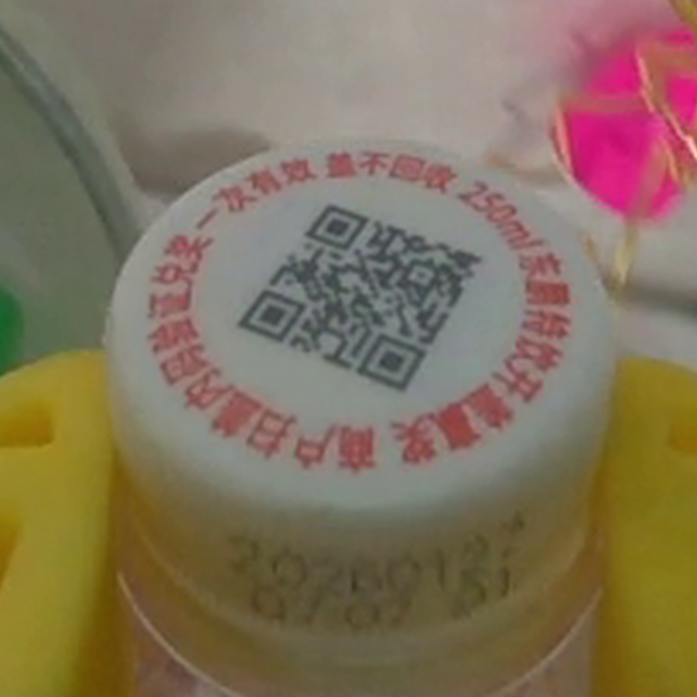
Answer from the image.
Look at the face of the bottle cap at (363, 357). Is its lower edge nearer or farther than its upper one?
nearer
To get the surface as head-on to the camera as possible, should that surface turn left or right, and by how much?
turn it left by 1°
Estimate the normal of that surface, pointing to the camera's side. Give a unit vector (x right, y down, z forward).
[0.00, -0.69, -0.73]
